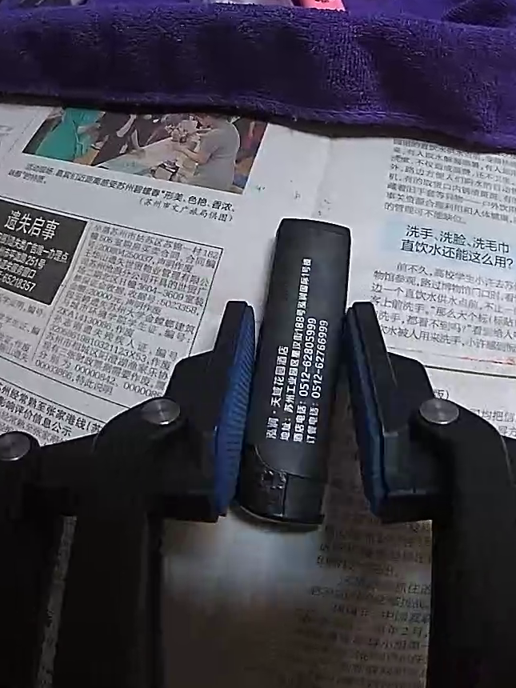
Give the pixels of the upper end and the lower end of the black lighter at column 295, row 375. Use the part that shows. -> column 313, row 219 and column 276, row 528
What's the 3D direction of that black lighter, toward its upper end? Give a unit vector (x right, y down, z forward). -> (0.14, -0.94, 0.30)
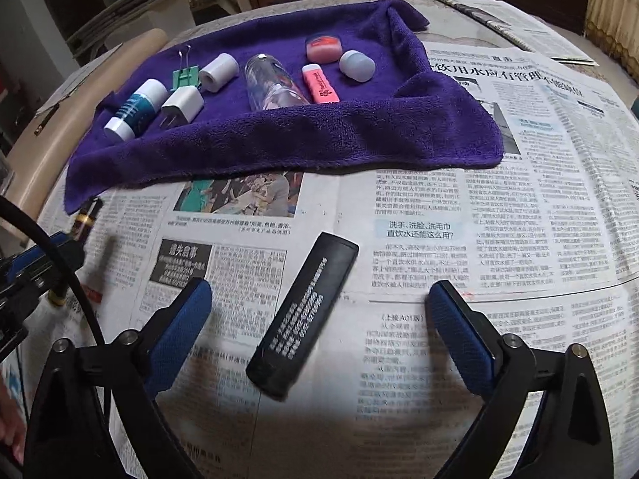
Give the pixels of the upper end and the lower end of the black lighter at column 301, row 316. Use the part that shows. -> column 342, row 237 and column 259, row 392
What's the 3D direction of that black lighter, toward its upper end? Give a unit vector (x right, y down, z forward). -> (0.44, -0.83, 0.33)
